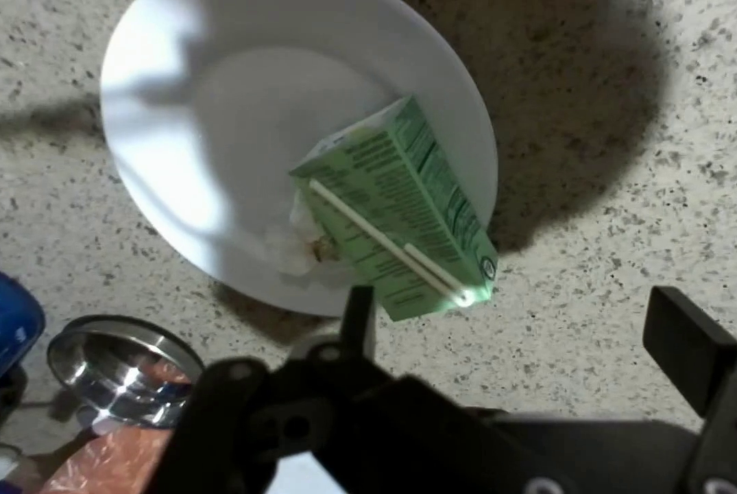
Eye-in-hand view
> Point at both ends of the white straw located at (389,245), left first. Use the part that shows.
(310,181) and (466,308)
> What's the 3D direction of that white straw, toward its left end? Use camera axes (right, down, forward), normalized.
(-0.77, -0.62, -0.14)
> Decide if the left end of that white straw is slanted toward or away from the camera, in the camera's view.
Toward.
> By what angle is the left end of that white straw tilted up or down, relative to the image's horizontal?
39 degrees up.
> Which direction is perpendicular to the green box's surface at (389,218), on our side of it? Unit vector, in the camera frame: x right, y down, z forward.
(-0.30, 0.60, -0.74)
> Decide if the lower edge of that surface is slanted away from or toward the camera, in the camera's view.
Away.
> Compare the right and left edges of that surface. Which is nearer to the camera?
Right.
